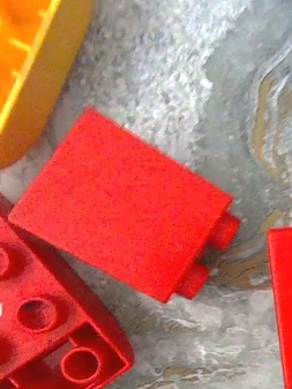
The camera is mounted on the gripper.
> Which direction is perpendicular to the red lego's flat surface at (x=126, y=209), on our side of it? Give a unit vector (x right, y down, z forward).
(-0.13, -0.13, -0.98)
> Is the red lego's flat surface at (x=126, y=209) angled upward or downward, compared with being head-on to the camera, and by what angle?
Up by 6°
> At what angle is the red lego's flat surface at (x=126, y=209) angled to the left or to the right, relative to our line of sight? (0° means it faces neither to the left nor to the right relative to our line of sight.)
Left by 10°
